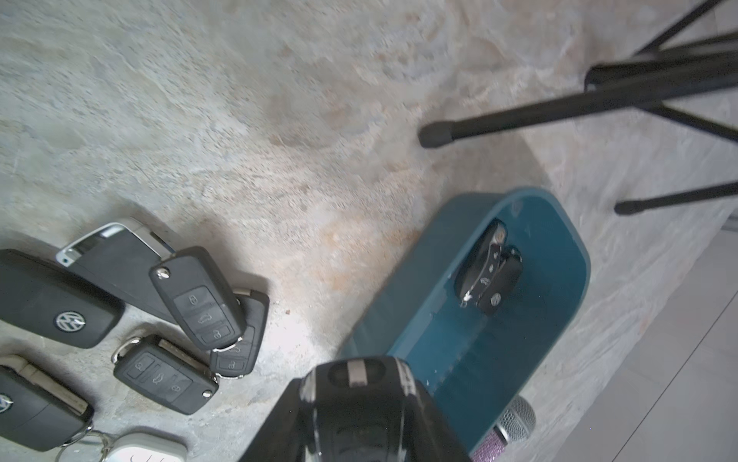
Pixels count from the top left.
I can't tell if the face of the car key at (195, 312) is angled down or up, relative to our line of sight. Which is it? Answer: Down.
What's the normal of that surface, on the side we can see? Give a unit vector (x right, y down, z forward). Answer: x=0.32, y=0.25, z=-0.91
